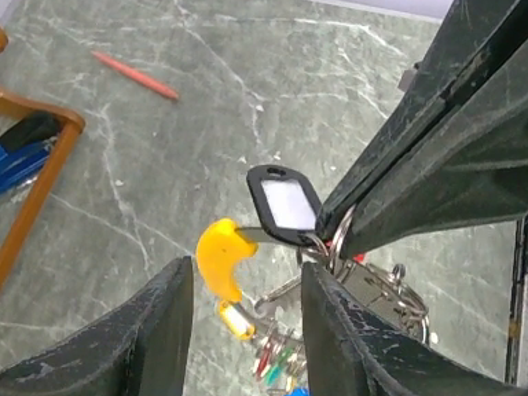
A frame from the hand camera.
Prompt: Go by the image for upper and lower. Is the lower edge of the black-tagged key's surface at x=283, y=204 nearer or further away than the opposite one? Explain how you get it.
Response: Normal (right, down, forward): x=0.00, y=-0.70, z=-0.71
Result: nearer

